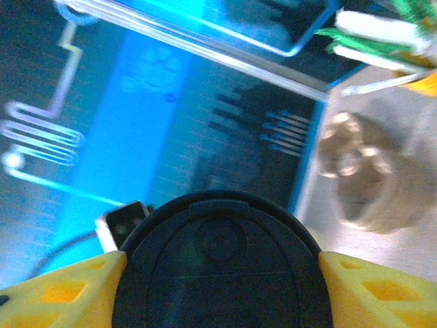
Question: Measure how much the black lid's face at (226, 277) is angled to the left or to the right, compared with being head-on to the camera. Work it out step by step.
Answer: Normal (right, down, forward): [0.02, -0.46, -0.89]
Result: 3° right

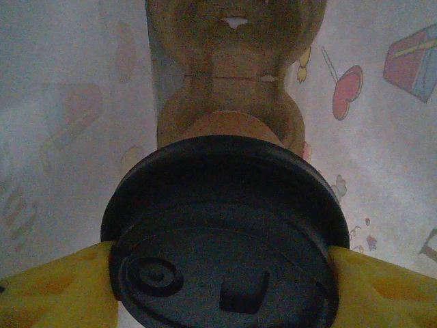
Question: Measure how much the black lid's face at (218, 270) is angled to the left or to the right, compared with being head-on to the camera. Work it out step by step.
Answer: Normal (right, down, forward): [-0.08, 0.48, -0.88]
Result: 7° left

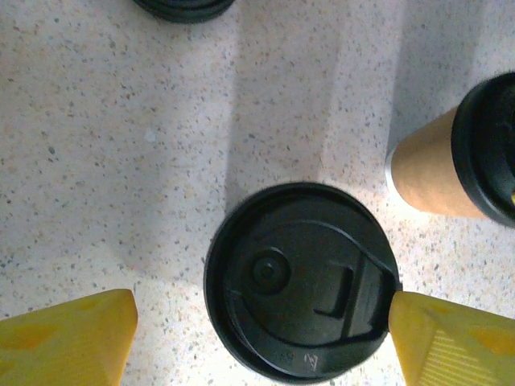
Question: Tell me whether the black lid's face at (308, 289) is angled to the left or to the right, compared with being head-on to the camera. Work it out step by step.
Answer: Normal (right, down, forward): [0.14, -0.10, -0.98]
Result: right

